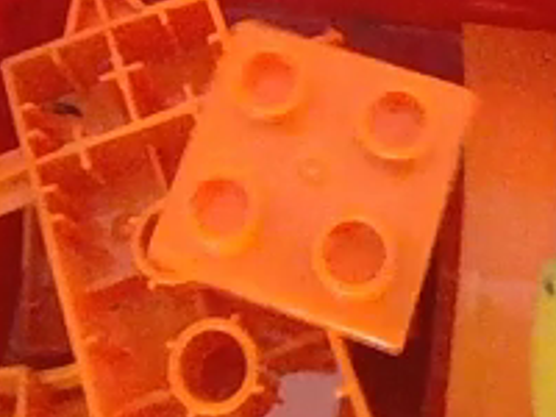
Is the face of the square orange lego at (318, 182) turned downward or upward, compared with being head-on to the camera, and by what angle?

Up by 7 deg.

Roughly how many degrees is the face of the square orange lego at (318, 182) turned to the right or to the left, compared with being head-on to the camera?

Left by 1 deg.

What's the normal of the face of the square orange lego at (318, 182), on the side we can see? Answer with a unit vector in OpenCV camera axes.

[-0.05, -0.11, -0.99]

